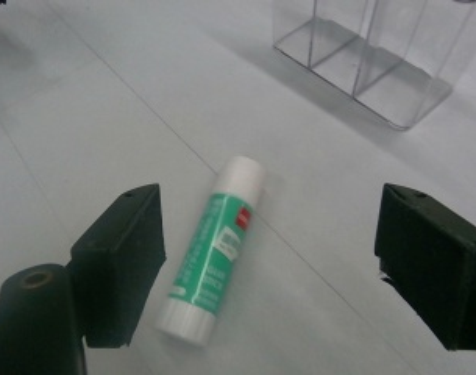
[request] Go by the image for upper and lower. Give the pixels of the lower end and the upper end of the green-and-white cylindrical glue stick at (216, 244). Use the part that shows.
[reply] (179, 337) and (249, 158)
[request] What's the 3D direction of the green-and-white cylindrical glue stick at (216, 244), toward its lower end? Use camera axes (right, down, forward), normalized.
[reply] [-0.33, 0.83, -0.46]
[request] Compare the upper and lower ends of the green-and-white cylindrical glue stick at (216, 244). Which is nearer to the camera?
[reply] Lower.
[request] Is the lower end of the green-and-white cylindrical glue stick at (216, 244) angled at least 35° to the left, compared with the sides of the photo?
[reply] No.
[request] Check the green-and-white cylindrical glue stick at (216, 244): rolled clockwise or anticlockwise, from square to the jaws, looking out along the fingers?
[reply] Clockwise.
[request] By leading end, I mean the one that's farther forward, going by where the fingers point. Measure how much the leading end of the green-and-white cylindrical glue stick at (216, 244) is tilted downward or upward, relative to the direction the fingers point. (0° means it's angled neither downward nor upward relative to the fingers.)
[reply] Up by 43°.
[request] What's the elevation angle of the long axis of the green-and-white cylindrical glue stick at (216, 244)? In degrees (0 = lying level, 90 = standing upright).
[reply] 0°.
